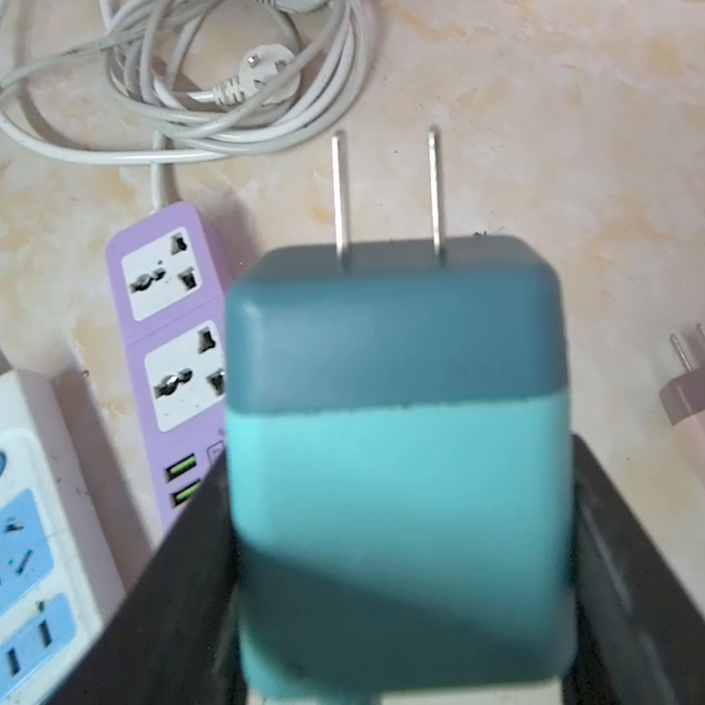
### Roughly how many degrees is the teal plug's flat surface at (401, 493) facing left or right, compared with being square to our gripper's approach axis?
0 deg

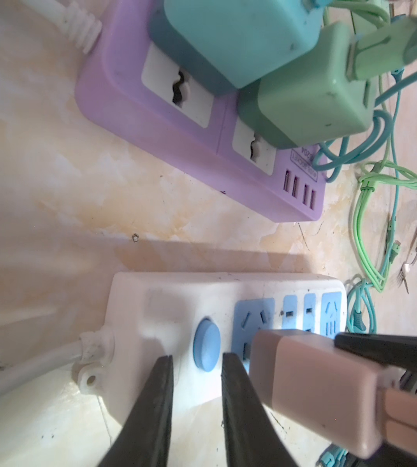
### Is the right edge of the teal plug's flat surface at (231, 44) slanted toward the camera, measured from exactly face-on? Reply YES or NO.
YES

